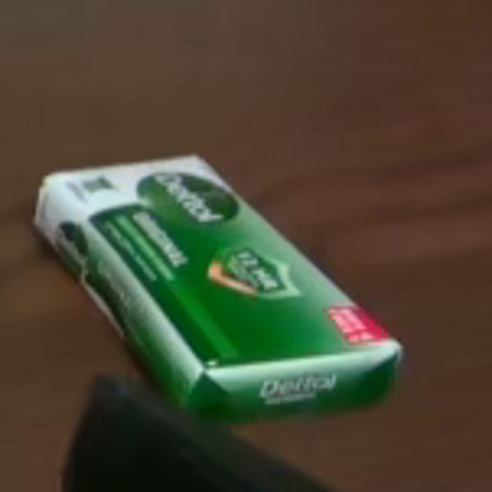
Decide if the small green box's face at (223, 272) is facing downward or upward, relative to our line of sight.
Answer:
up
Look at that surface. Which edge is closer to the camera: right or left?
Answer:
left
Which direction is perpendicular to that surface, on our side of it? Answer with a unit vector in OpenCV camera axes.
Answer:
(0.23, -0.73, -0.64)
